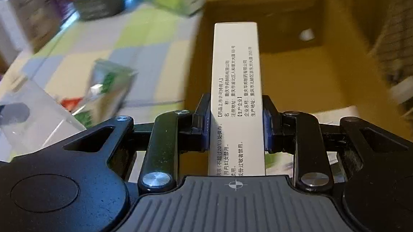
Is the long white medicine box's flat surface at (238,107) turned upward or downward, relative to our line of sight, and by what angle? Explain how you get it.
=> Normal (right, down, forward): x=-0.13, y=-0.41, z=-0.90
Result: 26° up
